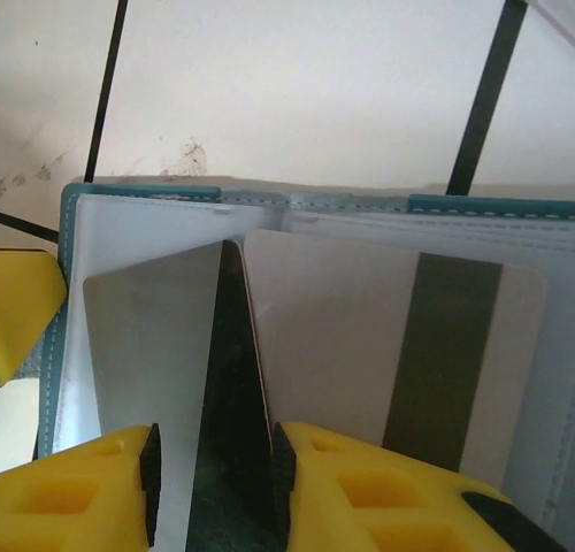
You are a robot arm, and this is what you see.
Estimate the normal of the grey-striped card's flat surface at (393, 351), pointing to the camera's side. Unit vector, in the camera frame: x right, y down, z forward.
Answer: [-0.34, 0.03, -0.94]
